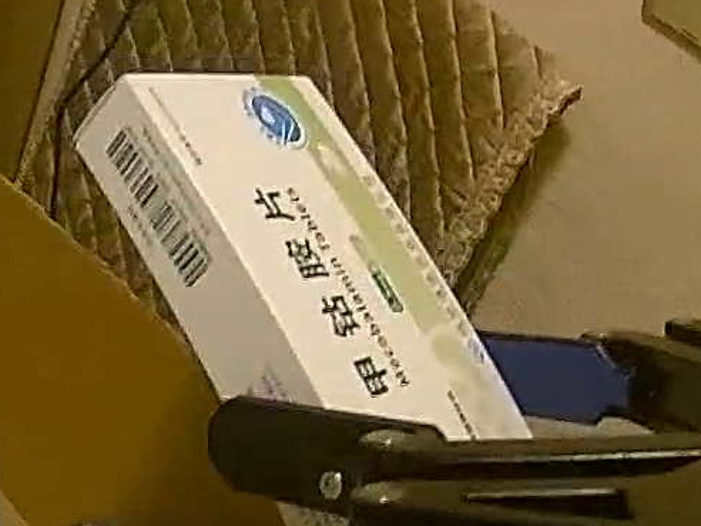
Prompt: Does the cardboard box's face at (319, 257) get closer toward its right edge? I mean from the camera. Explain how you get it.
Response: Normal (right, down, forward): [0.62, -0.56, -0.54]
Result: No.

